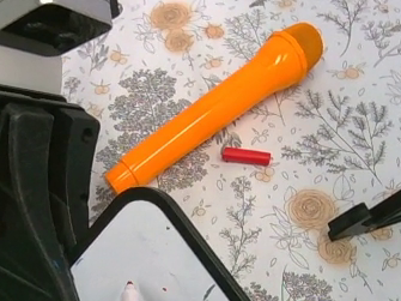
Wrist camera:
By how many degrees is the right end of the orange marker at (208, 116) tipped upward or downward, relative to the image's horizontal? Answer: up by 36 degrees
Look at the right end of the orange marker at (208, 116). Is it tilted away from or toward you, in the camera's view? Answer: away
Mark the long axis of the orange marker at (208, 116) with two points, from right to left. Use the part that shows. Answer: (320, 36) and (112, 186)
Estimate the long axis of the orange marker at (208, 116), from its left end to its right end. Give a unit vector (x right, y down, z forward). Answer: x=0.78, y=-0.54, z=0.31
